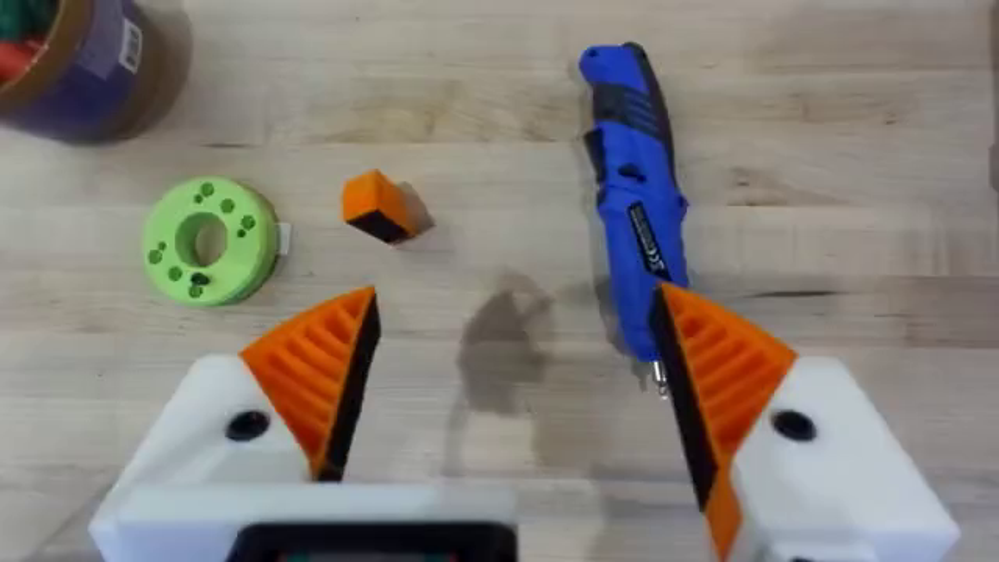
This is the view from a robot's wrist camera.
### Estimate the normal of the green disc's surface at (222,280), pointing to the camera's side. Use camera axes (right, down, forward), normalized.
(-0.09, -0.08, -0.99)

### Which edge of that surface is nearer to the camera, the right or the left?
Right

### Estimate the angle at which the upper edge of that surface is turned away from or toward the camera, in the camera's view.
Away by 6 deg

